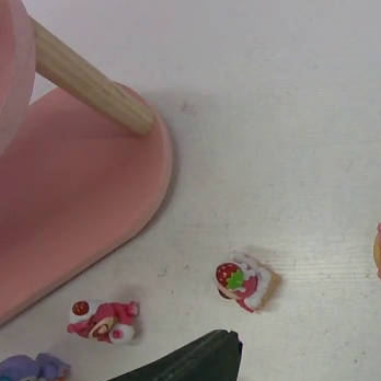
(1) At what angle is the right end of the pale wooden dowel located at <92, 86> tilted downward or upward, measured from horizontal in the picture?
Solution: 36° down
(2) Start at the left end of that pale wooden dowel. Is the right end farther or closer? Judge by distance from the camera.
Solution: farther
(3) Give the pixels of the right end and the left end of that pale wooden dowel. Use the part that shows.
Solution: <151, 129> and <20, 35>
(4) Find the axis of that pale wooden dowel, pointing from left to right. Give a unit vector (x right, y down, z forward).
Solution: x=0.47, y=0.27, z=0.84
